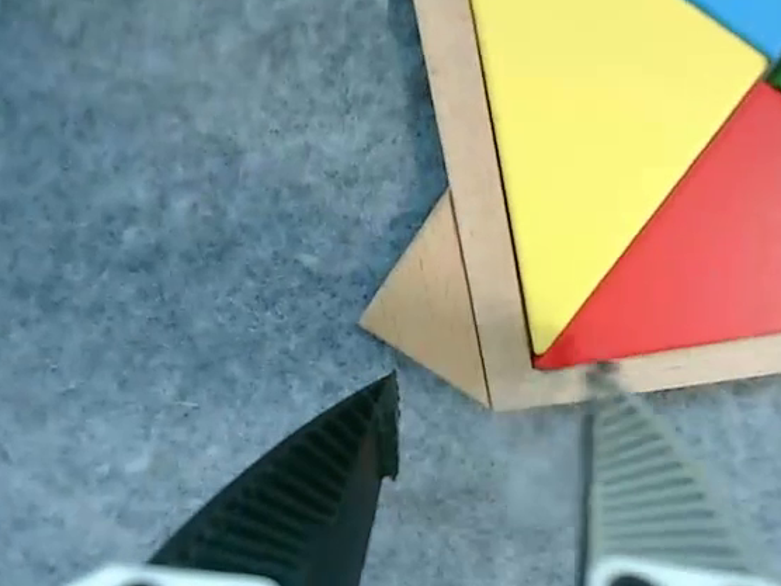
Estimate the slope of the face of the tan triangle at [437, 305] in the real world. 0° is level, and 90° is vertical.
4°

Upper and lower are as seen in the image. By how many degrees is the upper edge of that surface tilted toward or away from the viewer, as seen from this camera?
Toward the viewer by 20°

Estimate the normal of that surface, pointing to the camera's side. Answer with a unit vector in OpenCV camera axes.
(-0.15, 0.32, -0.93)

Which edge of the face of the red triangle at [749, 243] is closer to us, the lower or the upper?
The upper edge

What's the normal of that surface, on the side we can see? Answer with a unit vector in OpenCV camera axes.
(-0.14, 0.29, -0.95)

